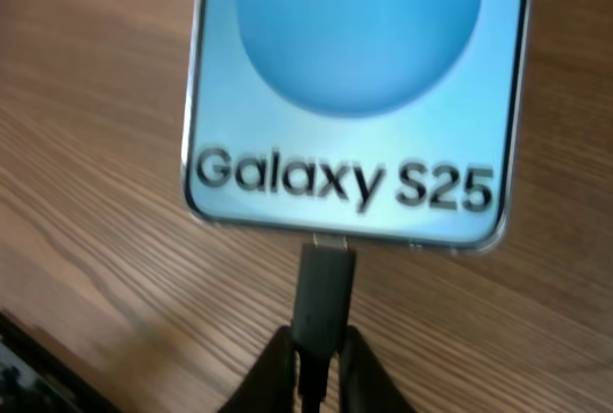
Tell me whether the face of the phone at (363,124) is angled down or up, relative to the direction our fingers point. up
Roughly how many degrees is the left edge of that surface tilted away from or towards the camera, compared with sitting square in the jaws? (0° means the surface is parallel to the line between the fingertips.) 8 degrees away
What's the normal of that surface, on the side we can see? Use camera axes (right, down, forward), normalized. x=-0.18, y=0.02, z=-0.98
